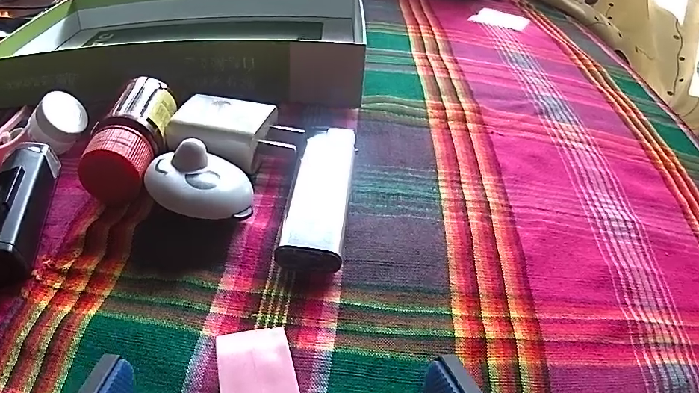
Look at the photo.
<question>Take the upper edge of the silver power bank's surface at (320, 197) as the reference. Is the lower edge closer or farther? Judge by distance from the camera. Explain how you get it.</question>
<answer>Normal (right, down, forward): [0.09, -0.76, -0.64]
Result: closer</answer>
